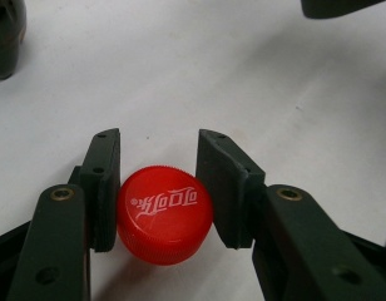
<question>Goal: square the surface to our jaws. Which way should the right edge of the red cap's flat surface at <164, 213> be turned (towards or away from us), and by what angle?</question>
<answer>turn it towards us by 6°</answer>
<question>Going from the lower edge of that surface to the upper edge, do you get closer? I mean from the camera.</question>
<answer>no</answer>
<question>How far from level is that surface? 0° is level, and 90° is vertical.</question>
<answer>6°</answer>
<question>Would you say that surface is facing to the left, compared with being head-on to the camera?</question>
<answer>no</answer>
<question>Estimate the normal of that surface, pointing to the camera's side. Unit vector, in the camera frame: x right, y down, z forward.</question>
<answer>x=0.25, y=-0.60, z=-0.76</answer>
